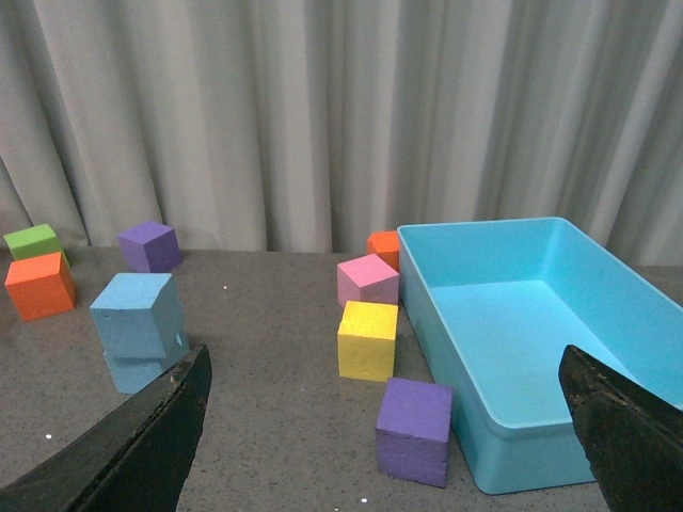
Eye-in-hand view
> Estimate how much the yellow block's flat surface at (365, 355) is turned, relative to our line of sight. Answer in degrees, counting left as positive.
11
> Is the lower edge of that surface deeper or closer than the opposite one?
Deeper.
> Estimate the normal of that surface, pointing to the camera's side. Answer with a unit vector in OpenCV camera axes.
[-0.18, 0.55, -0.82]
